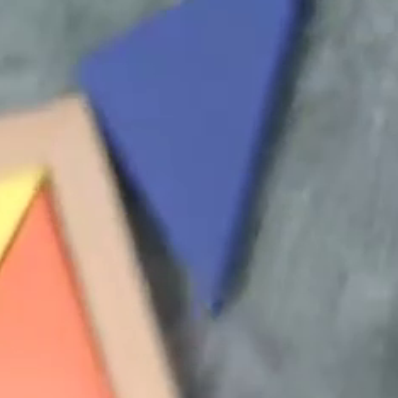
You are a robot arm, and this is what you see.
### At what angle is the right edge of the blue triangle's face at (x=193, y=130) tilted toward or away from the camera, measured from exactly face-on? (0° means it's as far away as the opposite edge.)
8 deg toward the camera

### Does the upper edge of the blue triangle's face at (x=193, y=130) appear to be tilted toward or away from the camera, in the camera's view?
away from the camera

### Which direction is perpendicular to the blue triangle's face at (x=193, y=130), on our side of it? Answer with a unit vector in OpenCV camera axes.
x=-0.14, y=-0.16, z=-0.98

